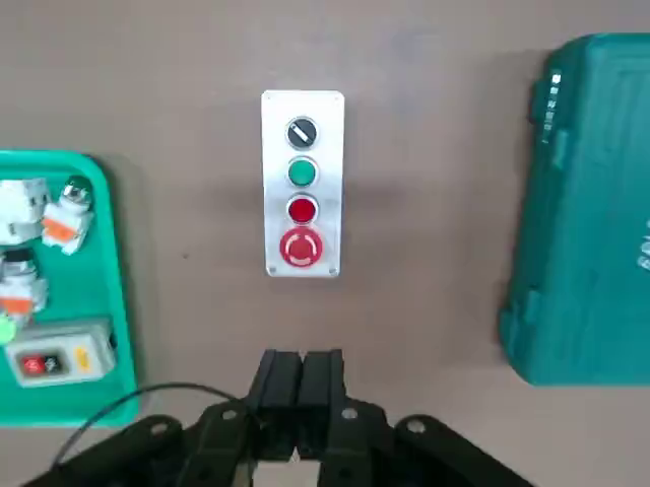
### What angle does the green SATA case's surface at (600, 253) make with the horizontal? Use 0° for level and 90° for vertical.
1°

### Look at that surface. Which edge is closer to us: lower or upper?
Upper

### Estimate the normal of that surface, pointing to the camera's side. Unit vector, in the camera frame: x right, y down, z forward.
(0.00, 0.28, -0.96)

